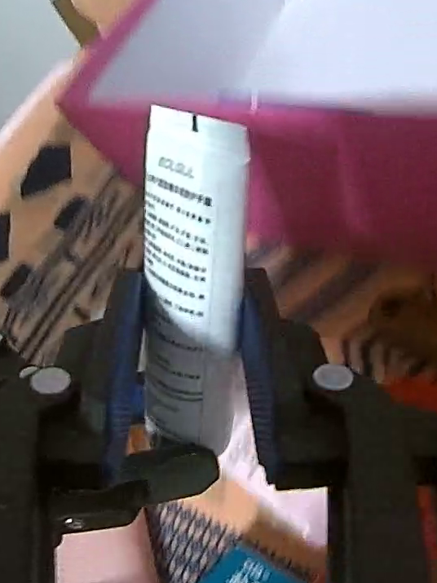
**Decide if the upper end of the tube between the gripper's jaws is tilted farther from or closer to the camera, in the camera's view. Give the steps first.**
Ends: upper <205, 108>; lower <180, 453>
Axis, lower to upper (right, down, forward): [0.08, -0.89, -0.46]
Result: closer

